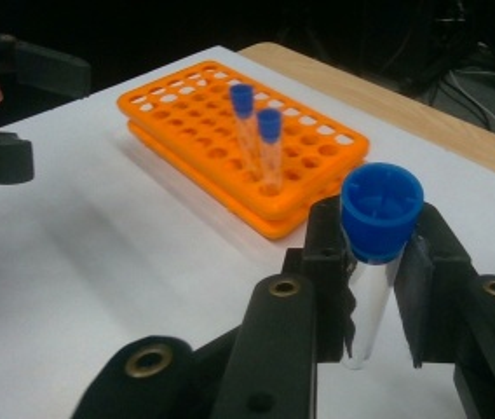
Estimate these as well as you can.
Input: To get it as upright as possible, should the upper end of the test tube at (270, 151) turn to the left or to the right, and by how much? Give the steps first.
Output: Ends: upper (268, 109); lower (272, 193)
Axis, lower to upper (right, down, forward): x=-0.09, y=-0.64, z=-0.76
Up: x=-0.14, y=-0.69, z=-0.71
Result: Turn it to the left by 3 degrees.
